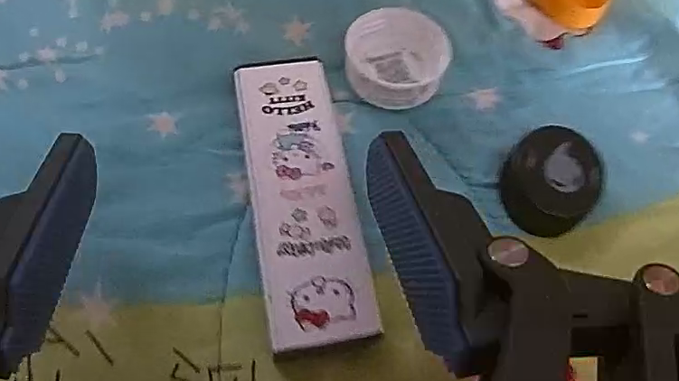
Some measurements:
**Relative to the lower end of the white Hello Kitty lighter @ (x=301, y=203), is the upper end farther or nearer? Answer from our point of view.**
Farther.

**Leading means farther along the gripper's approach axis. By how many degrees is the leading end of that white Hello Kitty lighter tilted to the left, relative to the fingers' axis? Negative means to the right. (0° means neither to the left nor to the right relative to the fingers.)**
5

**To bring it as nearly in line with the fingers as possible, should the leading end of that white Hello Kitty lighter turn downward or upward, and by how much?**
Turn it downward by 32°.

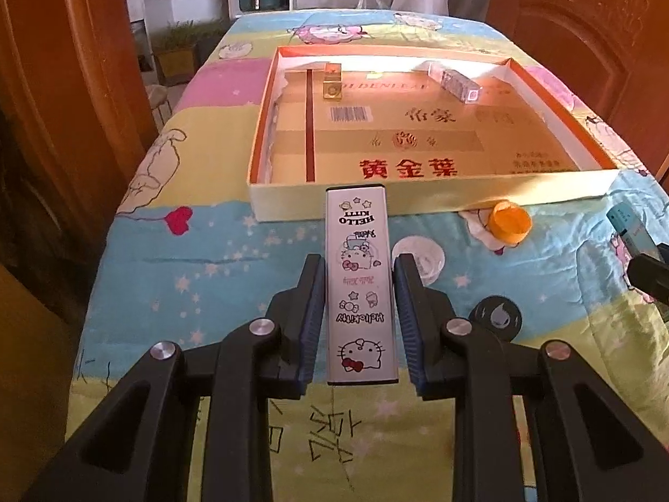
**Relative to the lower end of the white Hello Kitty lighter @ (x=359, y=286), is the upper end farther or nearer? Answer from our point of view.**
Farther.

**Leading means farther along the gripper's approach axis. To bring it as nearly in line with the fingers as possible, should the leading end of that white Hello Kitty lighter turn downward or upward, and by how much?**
Turn it downward by 40°.

